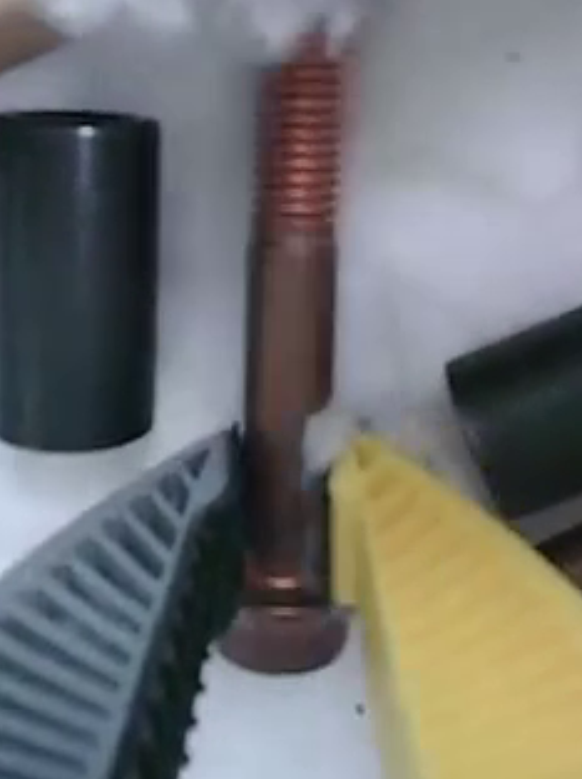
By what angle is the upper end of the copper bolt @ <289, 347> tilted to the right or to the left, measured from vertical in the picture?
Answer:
right by 2 deg
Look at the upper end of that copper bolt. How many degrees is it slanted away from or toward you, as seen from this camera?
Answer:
toward by 5 deg
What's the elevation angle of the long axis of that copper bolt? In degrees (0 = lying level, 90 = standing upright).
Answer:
10 deg
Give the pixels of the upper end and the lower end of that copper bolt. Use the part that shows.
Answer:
<298, 35> and <279, 673>
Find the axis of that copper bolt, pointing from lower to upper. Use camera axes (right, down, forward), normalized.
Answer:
(0.03, -0.99, -0.12)
